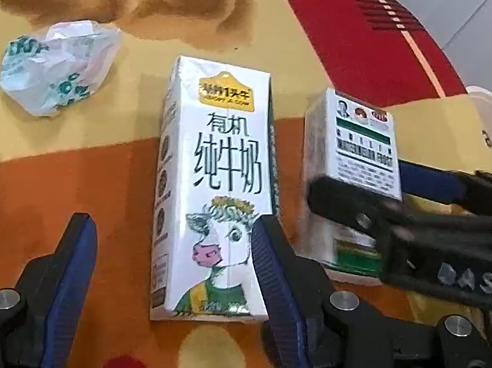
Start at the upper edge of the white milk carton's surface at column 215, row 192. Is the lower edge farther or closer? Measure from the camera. closer
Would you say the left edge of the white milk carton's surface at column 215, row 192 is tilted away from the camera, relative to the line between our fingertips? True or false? false
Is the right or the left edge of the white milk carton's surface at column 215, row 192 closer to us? the left edge
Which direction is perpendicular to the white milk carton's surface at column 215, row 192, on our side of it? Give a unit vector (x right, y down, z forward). [0.36, -0.38, -0.85]
